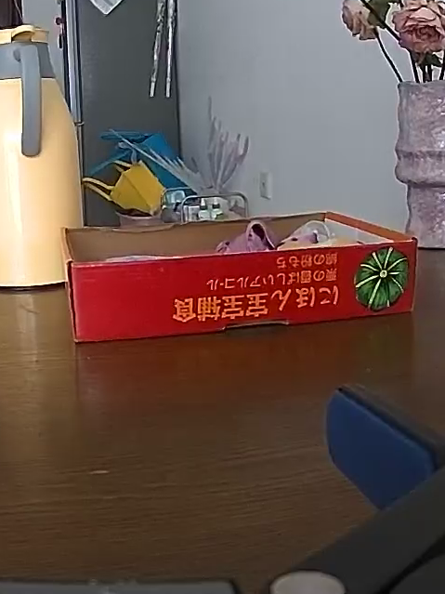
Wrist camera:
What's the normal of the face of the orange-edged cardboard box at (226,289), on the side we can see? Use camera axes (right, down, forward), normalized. (0.25, 0.28, -0.93)
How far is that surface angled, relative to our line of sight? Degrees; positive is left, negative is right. -15
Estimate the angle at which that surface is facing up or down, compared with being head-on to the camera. down by 16 degrees
